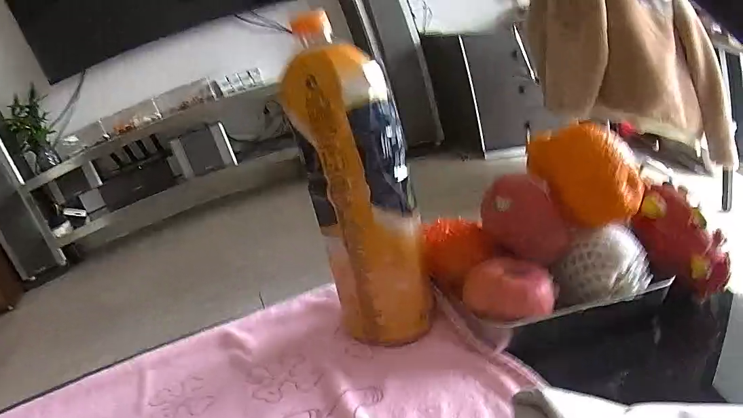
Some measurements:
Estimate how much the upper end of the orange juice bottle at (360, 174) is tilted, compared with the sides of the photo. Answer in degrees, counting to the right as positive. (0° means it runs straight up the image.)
-13
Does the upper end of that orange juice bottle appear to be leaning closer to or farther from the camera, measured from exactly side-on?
closer
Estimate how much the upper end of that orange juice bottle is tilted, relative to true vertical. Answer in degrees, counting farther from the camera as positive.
4
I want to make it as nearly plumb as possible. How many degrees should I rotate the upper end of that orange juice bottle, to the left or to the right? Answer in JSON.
{"turn": "left", "degrees": 2}
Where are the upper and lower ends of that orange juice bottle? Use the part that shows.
(312, 11) and (391, 345)
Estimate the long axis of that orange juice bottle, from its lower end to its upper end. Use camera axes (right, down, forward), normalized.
[-0.16, -0.94, -0.29]
